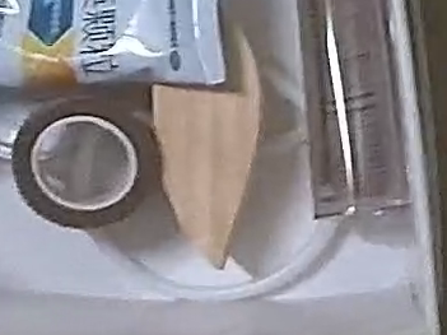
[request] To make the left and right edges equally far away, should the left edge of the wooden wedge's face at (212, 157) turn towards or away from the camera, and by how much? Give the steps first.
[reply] Normal (right, down, forward): x=-0.15, y=0.05, z=-0.99
Result: Turn it 9° towards the camera
